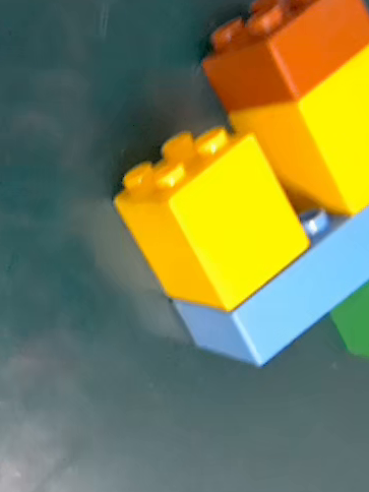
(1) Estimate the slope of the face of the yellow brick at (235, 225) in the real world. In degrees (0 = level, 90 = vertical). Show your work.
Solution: Normal (right, down, forward): x=0.46, y=0.10, z=-0.88
Up: x=0.55, y=0.05, z=-0.83
Result: 7 degrees
